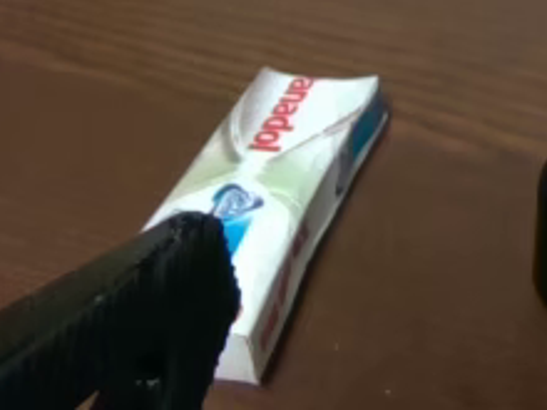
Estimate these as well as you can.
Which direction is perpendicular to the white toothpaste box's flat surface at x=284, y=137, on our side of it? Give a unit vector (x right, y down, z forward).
x=-0.17, y=-0.70, z=-0.69

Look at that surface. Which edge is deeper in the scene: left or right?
Left.

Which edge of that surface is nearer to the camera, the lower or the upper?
Lower.

